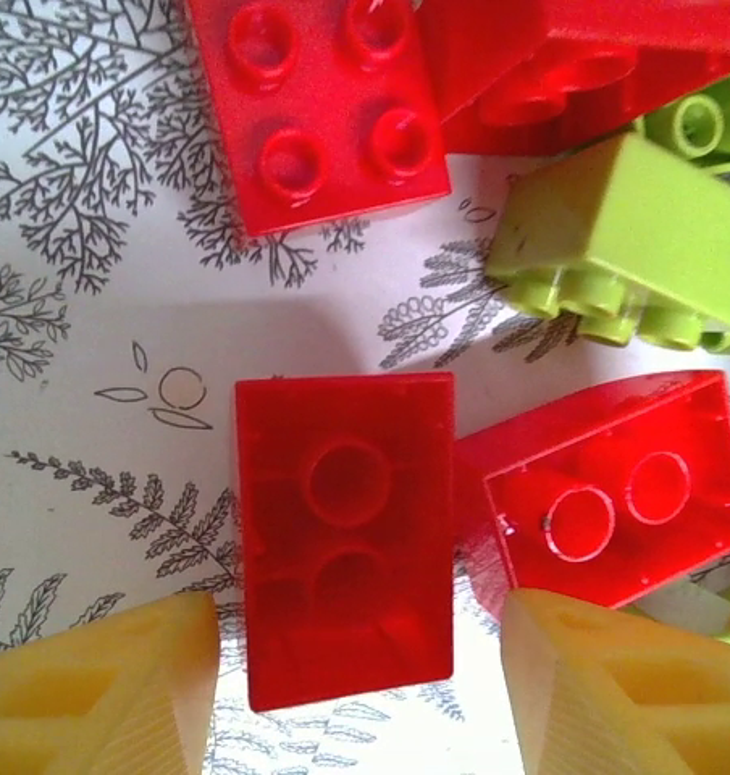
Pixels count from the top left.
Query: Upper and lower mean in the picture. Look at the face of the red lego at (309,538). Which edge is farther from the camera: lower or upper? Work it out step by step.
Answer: Normal (right, down, forward): [0.24, 0.12, -0.96]
Result: the lower edge
